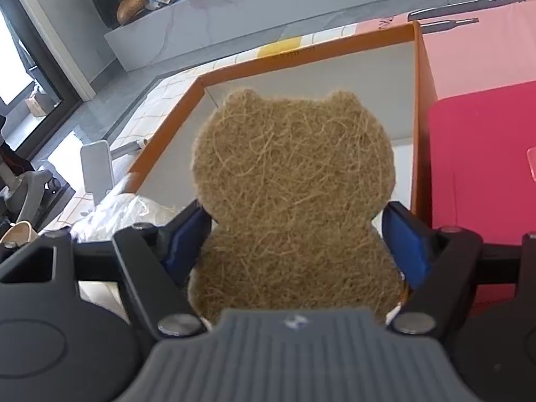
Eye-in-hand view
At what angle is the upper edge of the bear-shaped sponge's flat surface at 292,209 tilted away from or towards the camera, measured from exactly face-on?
towards the camera by 2°

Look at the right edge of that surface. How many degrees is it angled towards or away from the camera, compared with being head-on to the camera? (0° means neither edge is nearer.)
towards the camera by 3°

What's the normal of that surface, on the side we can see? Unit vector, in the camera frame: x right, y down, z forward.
[-0.12, 0.01, -0.99]

